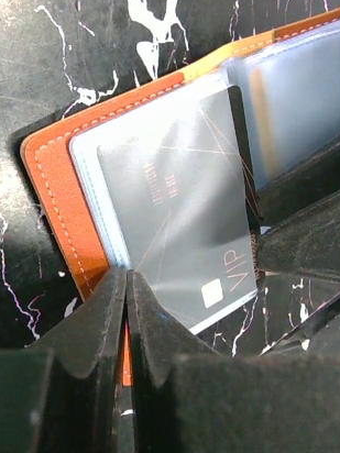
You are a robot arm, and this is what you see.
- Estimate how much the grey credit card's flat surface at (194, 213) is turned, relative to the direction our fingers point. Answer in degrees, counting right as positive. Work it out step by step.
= Normal (right, down, forward): (0.53, 0.30, -0.79)
Fingers: (-0.06, -0.76, 0.64)
Result: 31
